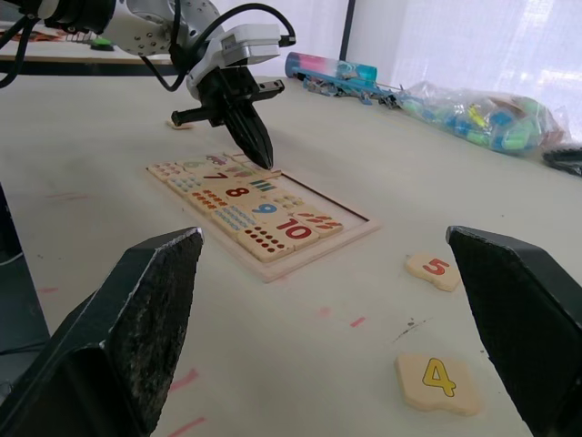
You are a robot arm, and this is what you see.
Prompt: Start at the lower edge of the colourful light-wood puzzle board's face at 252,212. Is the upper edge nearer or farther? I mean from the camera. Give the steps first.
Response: Normal (right, down, forward): [0.11, -0.86, -0.50]
Result: Farther

